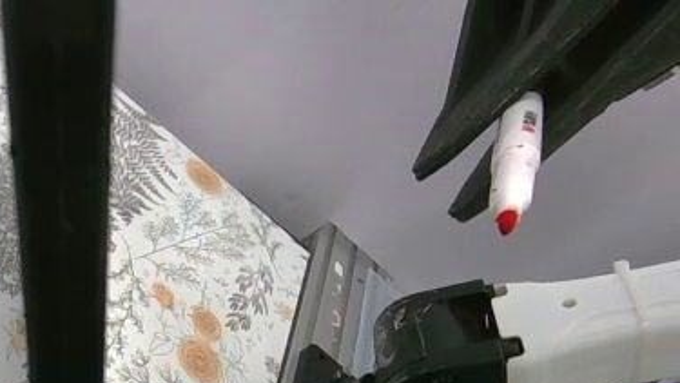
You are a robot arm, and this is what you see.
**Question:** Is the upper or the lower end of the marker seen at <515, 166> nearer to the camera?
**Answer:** The lower end.

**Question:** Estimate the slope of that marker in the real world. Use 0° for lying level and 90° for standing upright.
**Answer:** 5°.

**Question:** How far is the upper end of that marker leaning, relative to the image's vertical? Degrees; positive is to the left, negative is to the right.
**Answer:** -9

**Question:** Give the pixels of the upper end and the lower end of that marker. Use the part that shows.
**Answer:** <526, 93> and <505, 235>

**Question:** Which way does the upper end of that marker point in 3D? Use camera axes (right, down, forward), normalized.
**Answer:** (0.18, -0.43, 0.88)

